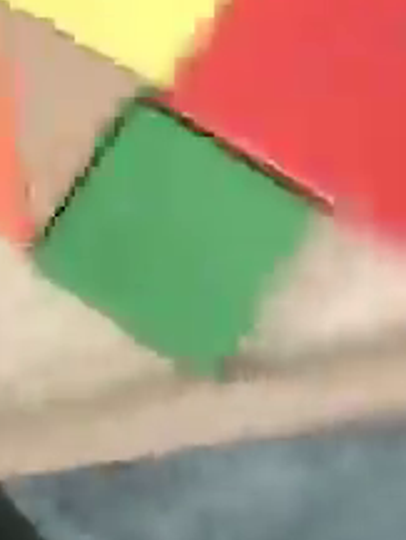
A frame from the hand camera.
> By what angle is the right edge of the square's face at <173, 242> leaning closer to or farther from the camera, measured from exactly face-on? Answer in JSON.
{"direction": "farther", "degrees": 14}
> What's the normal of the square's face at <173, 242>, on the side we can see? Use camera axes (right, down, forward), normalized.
(0.26, 0.10, -0.96)
